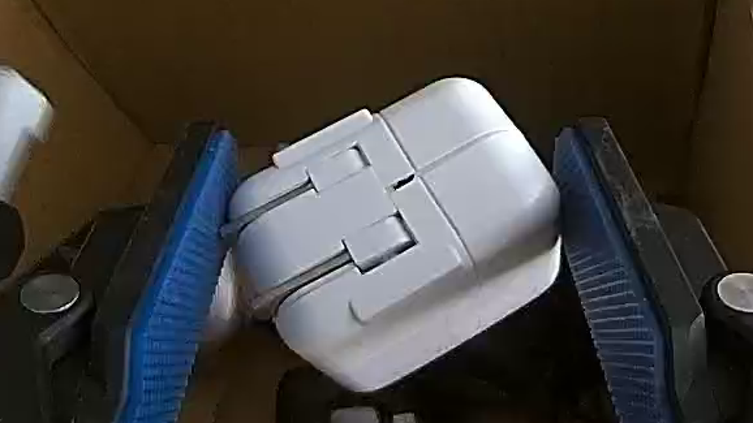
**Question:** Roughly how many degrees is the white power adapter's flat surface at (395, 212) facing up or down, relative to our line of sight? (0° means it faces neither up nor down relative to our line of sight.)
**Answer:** 17° up.

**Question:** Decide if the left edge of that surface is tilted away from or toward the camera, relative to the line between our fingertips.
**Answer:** Away from the camera.

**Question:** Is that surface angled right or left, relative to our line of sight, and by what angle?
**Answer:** 8° left.

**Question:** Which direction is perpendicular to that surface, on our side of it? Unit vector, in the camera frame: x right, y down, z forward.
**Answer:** (-0.16, -0.30, -0.94)

